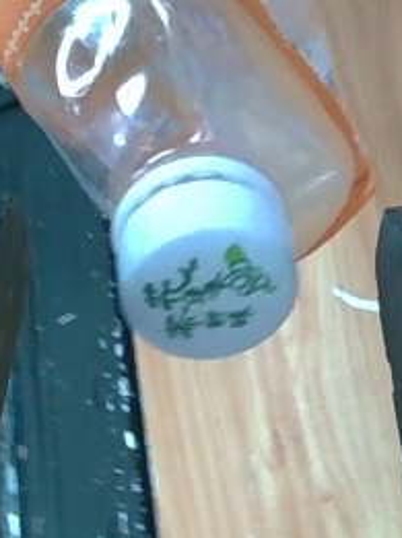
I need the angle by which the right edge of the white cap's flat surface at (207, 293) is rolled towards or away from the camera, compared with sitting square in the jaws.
away from the camera by 6 deg

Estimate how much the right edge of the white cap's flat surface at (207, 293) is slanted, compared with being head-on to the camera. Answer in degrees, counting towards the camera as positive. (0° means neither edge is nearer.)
-5

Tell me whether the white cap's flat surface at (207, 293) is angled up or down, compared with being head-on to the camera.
down

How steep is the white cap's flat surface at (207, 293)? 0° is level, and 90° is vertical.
63 deg

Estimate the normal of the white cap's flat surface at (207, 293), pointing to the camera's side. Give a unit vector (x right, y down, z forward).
x=0.06, y=0.59, z=-0.80

